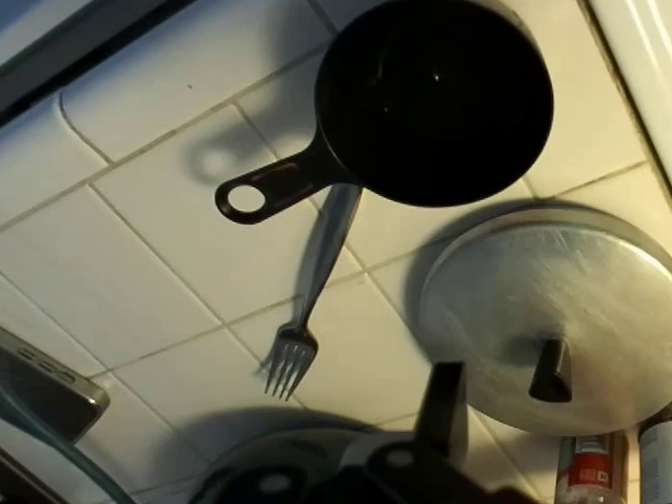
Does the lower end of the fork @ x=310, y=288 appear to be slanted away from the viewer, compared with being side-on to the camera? Yes
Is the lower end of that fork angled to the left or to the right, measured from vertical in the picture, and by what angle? 18 degrees to the left
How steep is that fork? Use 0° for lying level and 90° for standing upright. 0 degrees
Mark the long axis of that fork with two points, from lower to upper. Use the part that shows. x=275, y=397 and x=345, y=181
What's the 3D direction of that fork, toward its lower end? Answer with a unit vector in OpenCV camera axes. (-0.24, 0.72, 0.65)
